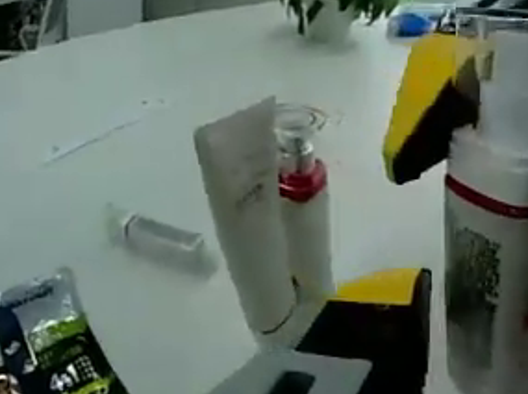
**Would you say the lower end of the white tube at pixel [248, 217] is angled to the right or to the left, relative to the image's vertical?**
right

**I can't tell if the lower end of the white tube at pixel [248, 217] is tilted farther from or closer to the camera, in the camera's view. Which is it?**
farther

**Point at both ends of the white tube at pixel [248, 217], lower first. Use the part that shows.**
[278, 332] and [233, 99]

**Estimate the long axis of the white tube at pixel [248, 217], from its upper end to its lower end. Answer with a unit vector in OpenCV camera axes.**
(0.09, 0.83, 0.54)

